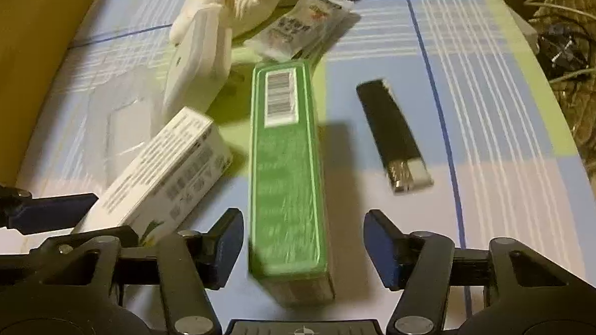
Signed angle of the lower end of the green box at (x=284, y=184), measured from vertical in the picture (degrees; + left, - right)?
-3
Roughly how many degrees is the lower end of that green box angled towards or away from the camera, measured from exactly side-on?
Towards the camera by 34 deg
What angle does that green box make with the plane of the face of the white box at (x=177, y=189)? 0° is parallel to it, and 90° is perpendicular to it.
38 deg
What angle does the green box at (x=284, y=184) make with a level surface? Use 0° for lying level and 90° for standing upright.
2 deg
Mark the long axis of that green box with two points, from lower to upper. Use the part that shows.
(x=291, y=306) and (x=278, y=62)
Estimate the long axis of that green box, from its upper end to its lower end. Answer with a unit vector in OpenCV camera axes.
[0.06, 0.84, -0.54]
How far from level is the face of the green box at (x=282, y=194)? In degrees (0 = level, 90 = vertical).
1 deg
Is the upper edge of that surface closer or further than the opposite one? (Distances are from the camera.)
Further
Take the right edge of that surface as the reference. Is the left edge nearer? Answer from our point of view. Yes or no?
No
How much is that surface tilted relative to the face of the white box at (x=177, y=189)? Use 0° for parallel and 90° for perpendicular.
85 deg
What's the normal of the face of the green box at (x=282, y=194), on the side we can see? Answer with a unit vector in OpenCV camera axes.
[-0.16, -0.52, -0.84]
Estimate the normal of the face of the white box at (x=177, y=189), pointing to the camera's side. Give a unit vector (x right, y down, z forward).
[0.79, 0.36, -0.49]
